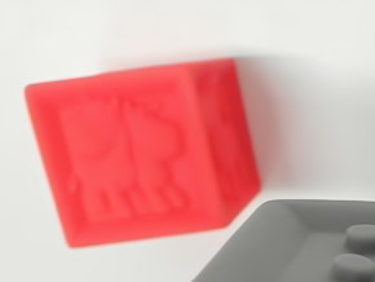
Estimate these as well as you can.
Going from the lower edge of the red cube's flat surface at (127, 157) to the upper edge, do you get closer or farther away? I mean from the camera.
closer
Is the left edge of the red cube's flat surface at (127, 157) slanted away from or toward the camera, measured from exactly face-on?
away
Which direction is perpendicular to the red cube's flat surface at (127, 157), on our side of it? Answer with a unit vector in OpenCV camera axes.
(-0.33, 0.14, -0.93)
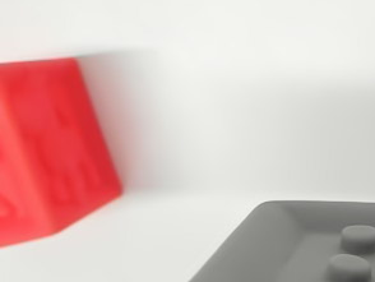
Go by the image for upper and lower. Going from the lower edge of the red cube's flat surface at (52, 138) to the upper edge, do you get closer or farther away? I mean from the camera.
farther away
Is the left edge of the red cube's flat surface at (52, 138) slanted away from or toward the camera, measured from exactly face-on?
toward
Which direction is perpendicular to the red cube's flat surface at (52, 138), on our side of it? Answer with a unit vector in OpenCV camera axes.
(0.90, -0.23, -0.36)
